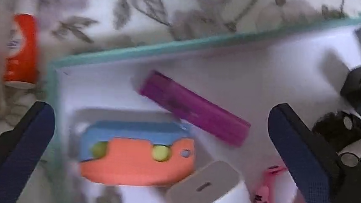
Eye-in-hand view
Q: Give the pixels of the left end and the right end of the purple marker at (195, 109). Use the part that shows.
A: (145, 79) and (246, 138)
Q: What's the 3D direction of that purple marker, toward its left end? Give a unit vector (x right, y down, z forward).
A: x=-0.85, y=-0.52, z=-0.10
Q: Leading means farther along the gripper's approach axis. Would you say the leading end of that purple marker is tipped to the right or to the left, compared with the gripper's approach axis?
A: to the left
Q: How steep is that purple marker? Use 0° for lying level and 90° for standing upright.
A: 1 degree
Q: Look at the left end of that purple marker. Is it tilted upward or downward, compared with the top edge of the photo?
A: upward
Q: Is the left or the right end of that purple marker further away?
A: the right end
